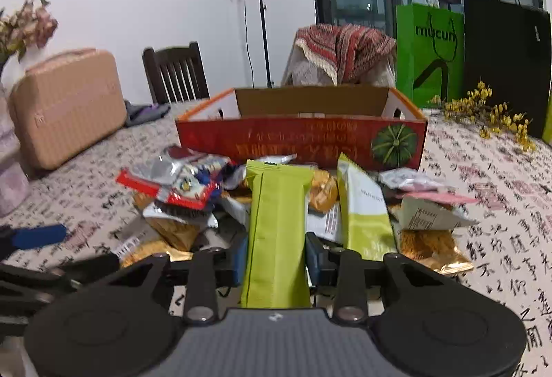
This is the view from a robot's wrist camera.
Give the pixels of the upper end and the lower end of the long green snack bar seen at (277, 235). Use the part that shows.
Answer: (282, 161) and (272, 309)
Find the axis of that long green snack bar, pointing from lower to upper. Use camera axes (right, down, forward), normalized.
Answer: [0.06, -0.76, 0.65]
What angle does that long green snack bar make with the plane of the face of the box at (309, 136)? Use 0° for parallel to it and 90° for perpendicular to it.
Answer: 75 deg.
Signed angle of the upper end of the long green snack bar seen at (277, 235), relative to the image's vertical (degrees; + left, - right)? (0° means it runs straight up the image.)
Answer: -4
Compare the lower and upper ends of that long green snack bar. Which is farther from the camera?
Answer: Upper.
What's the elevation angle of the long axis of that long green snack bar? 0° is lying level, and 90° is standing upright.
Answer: 17 deg.
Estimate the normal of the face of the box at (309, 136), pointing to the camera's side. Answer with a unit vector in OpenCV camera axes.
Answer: [-0.21, 0.58, -0.78]
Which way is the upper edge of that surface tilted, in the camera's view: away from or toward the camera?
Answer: Toward.
